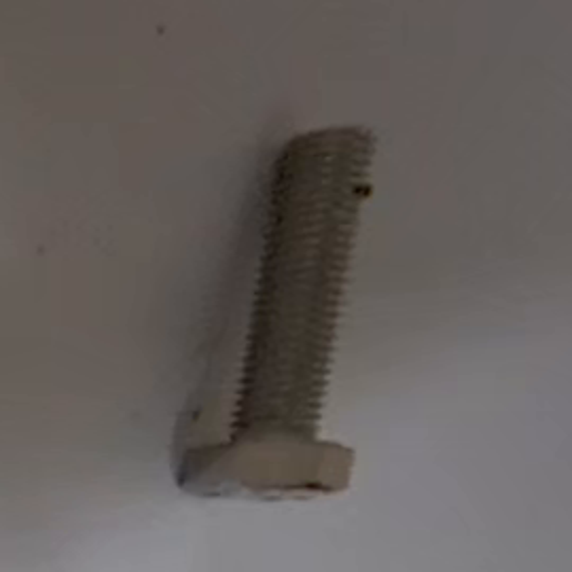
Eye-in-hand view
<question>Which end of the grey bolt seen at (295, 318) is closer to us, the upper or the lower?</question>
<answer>the lower end</answer>
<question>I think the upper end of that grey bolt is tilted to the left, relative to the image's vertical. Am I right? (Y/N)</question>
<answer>N</answer>
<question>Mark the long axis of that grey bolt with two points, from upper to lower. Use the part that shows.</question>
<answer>(331, 128) and (262, 497)</answer>
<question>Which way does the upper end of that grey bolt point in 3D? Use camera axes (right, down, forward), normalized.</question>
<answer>(0.04, -0.98, 0.20)</answer>
